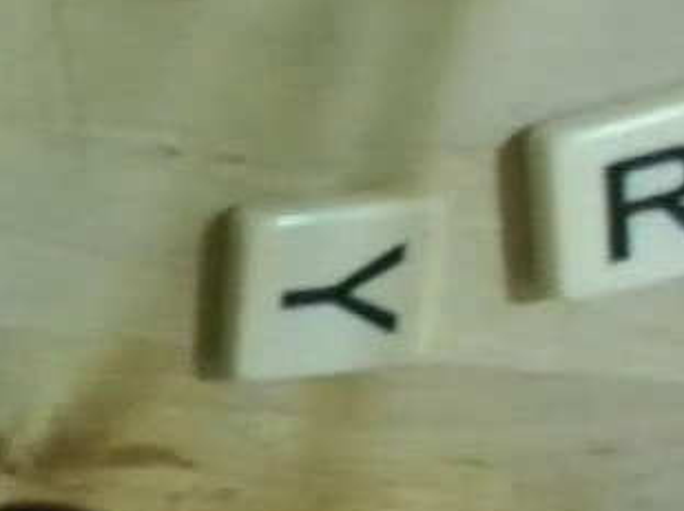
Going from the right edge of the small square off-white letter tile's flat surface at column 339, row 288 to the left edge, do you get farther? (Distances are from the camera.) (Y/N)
N

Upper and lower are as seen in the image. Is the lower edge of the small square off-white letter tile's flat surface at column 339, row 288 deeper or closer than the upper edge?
deeper

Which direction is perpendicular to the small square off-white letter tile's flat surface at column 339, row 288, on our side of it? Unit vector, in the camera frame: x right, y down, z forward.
[0.42, 0.38, -0.82]

